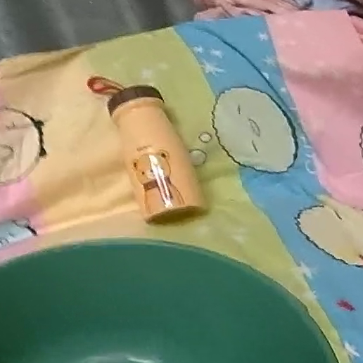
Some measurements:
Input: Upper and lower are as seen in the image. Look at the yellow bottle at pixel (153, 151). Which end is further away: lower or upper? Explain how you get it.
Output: Ends: upper (127, 87); lower (174, 217)
Axis, lower to upper (right, down, forward): x=-0.26, y=-0.91, z=0.32
Result: upper
